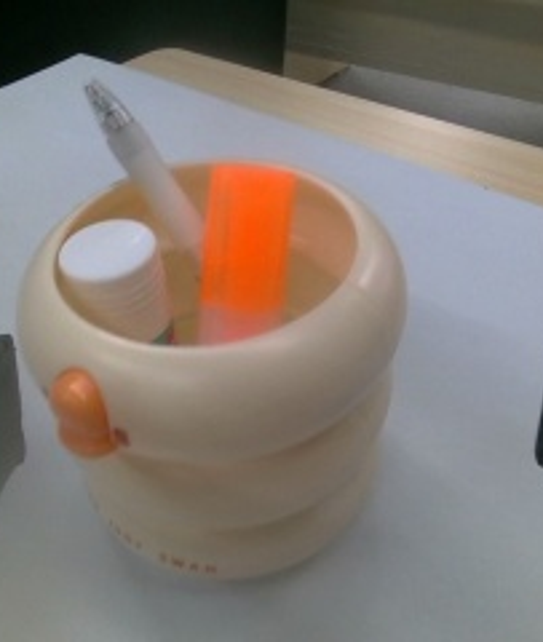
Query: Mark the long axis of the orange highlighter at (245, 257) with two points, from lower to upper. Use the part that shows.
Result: (239, 347) and (251, 165)
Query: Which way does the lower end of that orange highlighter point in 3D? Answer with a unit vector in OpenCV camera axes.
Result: (-0.07, 1.00, 0.07)
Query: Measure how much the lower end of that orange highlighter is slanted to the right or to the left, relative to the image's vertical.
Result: left by 4 degrees
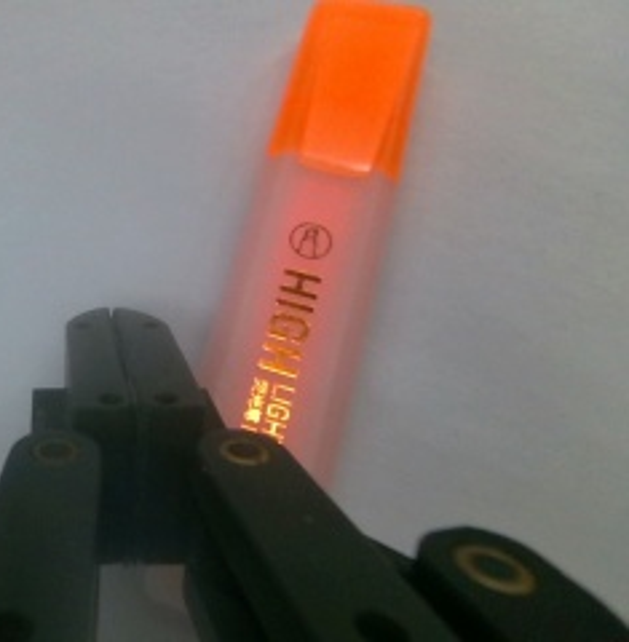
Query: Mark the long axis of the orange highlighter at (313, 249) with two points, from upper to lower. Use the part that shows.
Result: (371, 1) and (262, 465)
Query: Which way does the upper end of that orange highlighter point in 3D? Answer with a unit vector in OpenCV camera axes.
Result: (0.21, -0.96, 0.17)
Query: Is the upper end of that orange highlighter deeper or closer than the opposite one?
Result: deeper
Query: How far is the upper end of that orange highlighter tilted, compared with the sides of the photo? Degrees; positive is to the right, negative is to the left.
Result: 13
